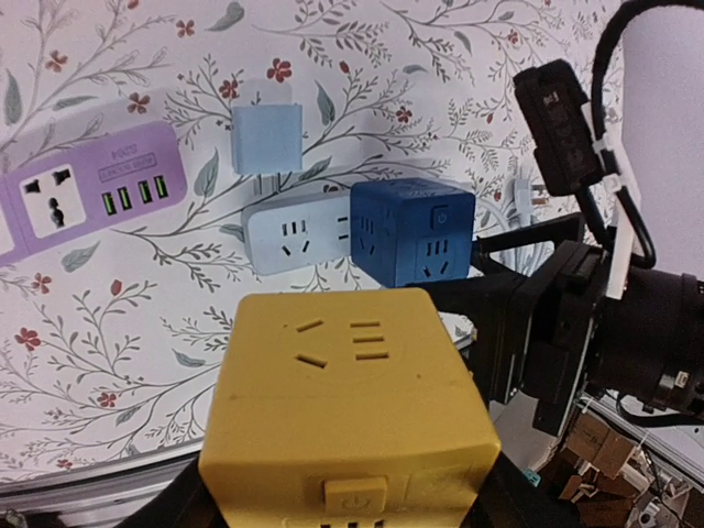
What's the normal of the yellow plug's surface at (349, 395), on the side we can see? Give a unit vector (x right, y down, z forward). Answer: x=-0.01, y=-0.88, z=-0.47
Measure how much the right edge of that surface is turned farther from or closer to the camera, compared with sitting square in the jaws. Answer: Closer by 1°
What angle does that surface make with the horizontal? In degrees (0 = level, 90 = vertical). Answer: 85°
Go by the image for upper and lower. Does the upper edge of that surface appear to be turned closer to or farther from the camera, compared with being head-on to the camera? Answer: Farther
